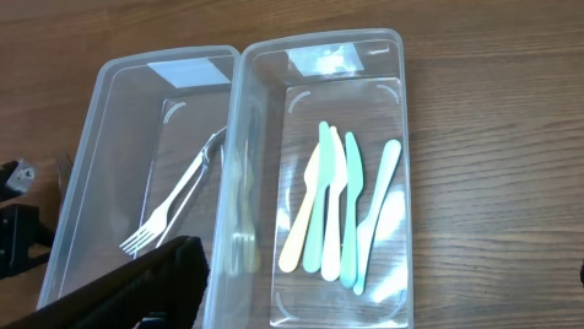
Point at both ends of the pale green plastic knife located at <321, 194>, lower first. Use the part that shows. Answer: <310, 273> and <331, 122>
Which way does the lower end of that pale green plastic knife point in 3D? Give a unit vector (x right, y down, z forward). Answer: x=-0.15, y=0.97, z=-0.19
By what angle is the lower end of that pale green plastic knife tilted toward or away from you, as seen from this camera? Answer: 7° toward
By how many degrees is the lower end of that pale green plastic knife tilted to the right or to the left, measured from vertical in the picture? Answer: 8° left
